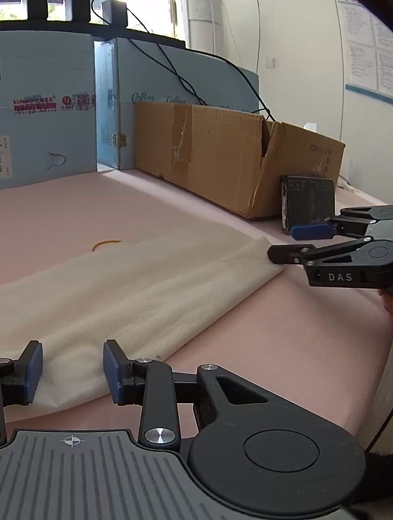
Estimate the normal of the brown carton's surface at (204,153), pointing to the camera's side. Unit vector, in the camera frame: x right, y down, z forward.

(-0.76, 0.21, -0.61)

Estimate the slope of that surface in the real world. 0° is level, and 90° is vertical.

88 degrees

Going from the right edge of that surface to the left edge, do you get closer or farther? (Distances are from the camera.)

Farther

